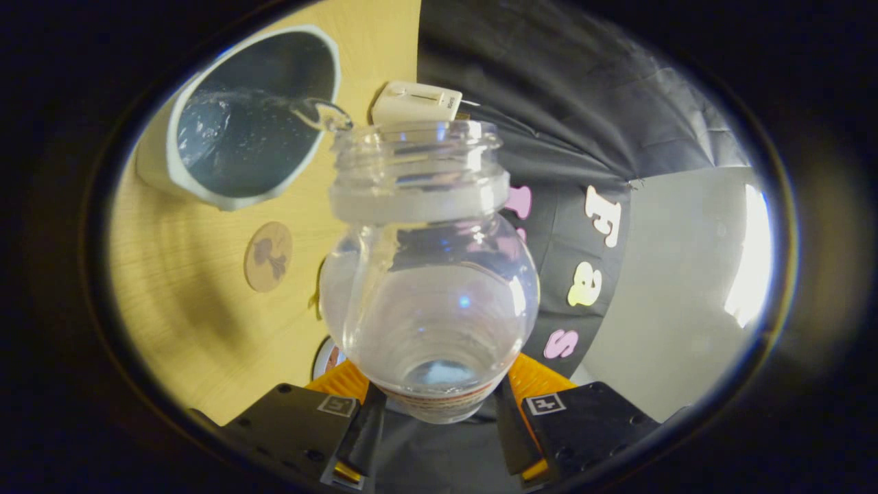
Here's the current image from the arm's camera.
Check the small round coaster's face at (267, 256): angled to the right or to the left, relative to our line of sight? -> right
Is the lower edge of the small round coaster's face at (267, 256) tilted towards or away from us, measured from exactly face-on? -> away
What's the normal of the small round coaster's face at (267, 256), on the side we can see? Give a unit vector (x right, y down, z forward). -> x=0.96, y=0.25, z=0.10
